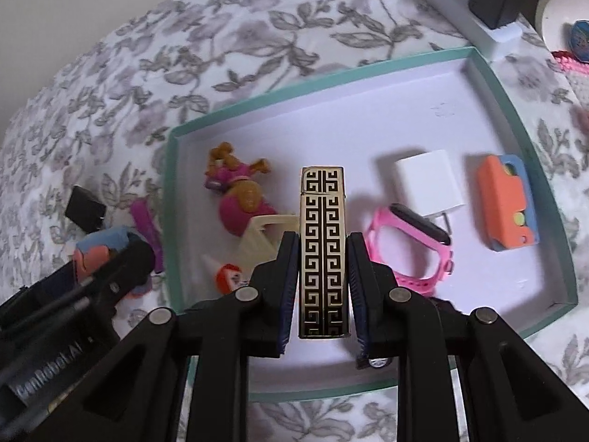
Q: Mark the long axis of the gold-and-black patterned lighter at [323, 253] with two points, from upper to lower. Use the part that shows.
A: [322, 166] and [325, 338]
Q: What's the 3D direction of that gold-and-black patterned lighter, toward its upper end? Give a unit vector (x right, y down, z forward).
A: x=0.03, y=-0.91, z=0.41
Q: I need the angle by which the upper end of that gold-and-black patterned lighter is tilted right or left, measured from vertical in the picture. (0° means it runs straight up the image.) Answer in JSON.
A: {"direction": "left", "degrees": 1}
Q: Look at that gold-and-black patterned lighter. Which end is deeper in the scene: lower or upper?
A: the upper end
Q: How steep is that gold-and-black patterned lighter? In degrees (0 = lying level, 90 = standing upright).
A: 13°
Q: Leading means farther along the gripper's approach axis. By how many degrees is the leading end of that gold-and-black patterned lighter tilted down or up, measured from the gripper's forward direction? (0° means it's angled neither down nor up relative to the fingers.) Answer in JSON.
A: {"direction": "up", "degrees": 40}
